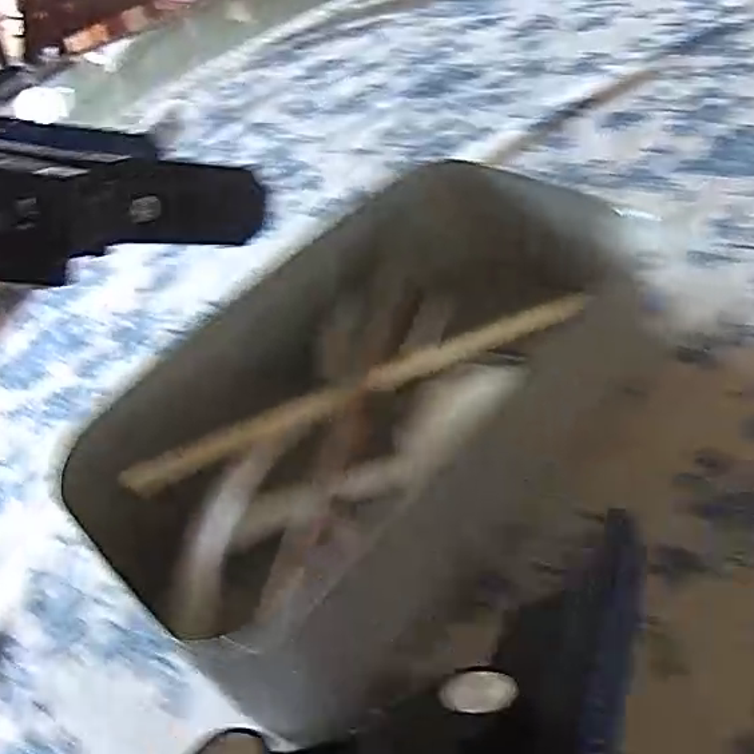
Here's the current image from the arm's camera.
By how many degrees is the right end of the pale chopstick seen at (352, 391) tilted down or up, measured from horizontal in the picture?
up by 22°
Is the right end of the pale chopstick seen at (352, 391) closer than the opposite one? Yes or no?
no
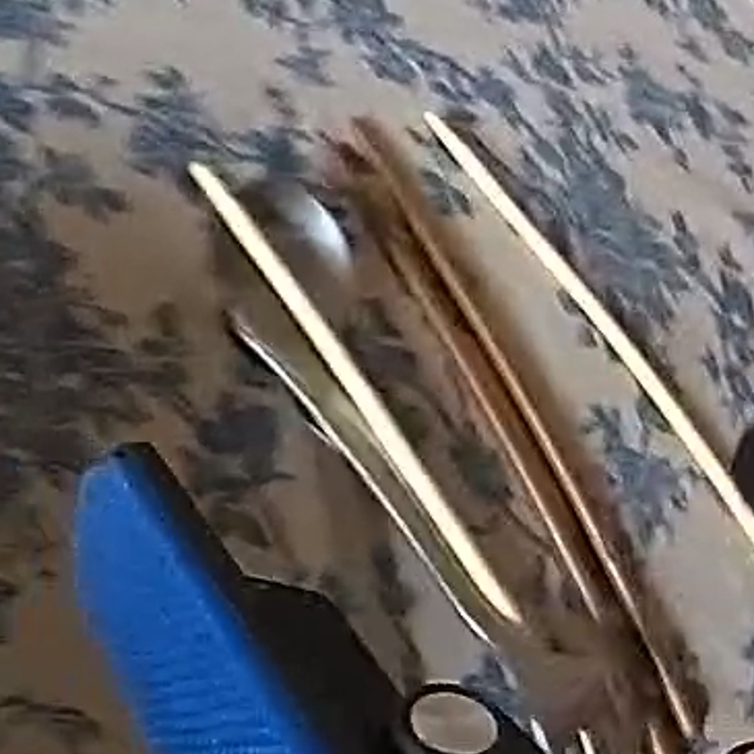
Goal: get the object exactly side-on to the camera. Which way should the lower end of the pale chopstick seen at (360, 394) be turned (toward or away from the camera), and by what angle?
turn it away from the camera by 4°
